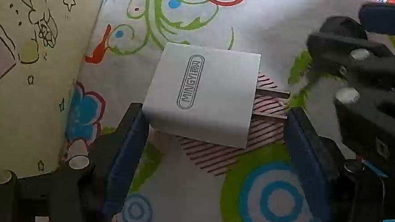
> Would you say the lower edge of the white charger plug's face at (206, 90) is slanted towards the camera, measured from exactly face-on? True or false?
True.
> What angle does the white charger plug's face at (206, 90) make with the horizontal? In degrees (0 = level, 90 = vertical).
1 degree.
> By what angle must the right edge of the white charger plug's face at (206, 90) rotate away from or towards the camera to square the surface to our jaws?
Turn it away from the camera by 4 degrees.
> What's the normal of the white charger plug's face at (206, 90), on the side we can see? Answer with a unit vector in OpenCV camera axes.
x=-0.11, y=-0.42, z=-0.90
